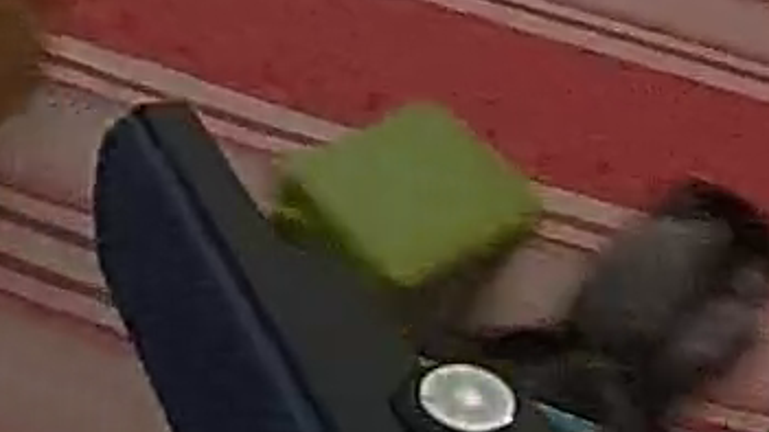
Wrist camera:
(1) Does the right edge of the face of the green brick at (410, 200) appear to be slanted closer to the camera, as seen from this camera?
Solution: nope
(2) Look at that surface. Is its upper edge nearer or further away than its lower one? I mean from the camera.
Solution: further away
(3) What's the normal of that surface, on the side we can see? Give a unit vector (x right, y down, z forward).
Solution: [0.31, -0.68, -0.66]
